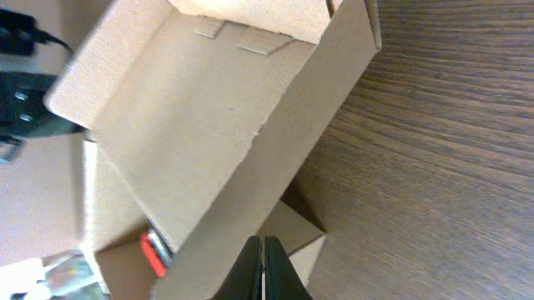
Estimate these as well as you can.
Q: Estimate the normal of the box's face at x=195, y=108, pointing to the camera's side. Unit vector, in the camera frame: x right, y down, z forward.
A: x=-0.46, y=-0.27, z=-0.85
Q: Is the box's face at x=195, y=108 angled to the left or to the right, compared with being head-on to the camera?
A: Left
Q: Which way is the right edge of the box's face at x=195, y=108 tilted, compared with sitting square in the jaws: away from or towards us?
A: Towards
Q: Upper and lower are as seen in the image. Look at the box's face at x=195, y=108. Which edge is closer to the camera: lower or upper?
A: The lower edge
